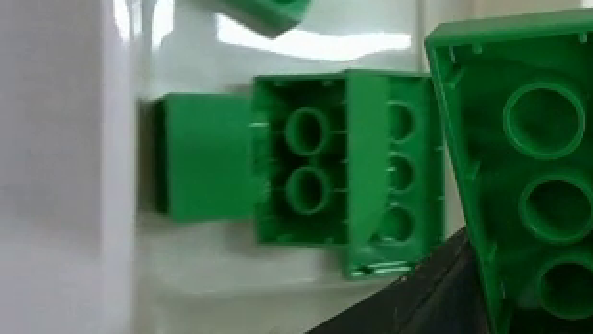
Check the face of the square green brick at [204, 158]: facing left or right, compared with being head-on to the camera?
Right.

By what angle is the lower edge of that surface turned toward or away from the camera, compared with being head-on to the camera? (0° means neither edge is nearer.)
1° away from the camera.

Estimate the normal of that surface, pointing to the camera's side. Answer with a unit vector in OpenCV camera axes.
x=0.25, y=0.02, z=-0.97

